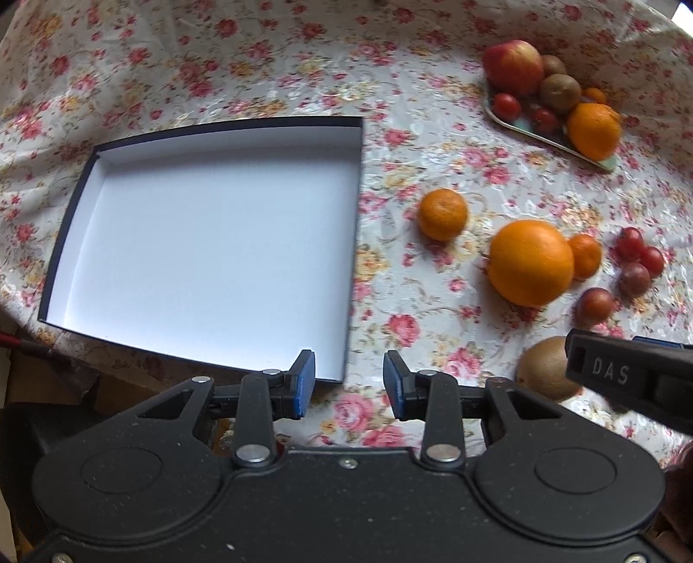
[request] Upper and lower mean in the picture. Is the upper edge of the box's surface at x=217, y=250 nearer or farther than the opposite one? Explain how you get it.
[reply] Normal (right, down, forward): x=-0.06, y=-0.27, z=-0.96
Result: farther
